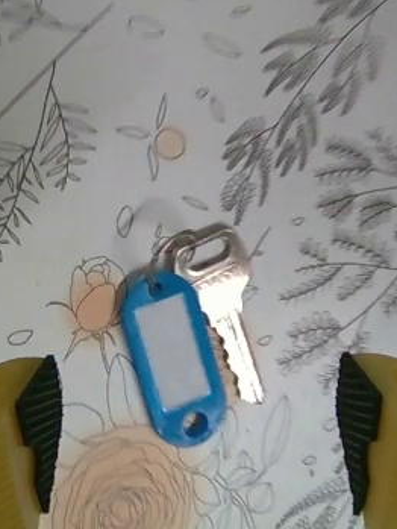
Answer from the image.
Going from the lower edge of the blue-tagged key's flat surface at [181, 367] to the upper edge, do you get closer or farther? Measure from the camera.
Closer
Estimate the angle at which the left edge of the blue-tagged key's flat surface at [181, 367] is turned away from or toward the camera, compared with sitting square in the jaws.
21 degrees toward
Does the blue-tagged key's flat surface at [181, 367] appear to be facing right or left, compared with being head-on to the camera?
Right
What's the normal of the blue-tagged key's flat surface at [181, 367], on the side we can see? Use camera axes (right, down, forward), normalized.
x=0.36, y=0.07, z=-0.93
